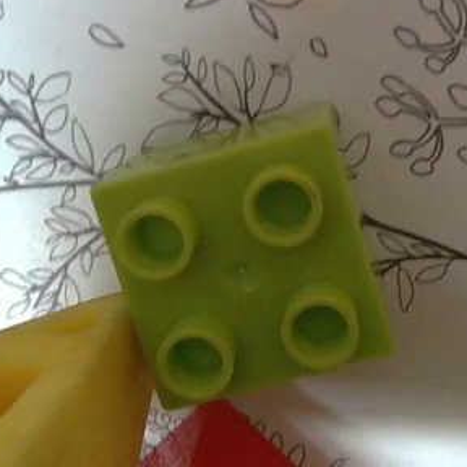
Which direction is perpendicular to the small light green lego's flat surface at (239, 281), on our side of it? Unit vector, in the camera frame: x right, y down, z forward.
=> [-0.11, 0.40, -0.91]
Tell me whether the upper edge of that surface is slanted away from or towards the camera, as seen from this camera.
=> Towards the camera.
